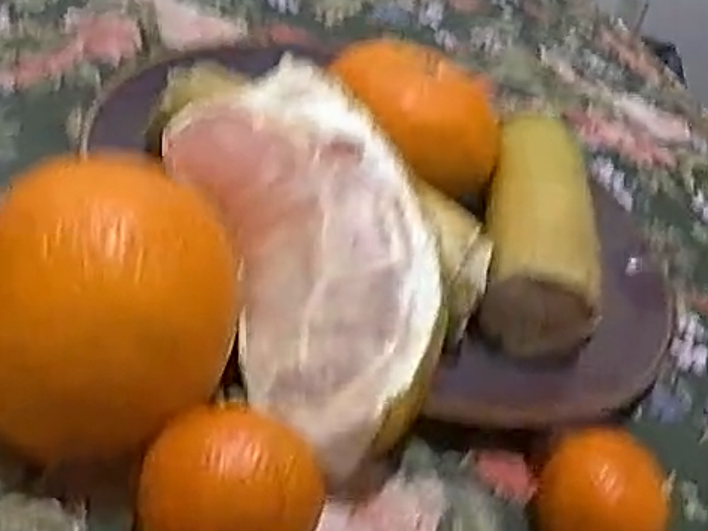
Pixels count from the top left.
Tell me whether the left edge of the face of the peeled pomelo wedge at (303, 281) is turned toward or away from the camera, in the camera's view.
away

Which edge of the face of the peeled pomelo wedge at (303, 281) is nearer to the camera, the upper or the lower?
lower

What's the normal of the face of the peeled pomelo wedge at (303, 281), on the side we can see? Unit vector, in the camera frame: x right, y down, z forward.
x=-0.21, y=-0.56, z=-0.80

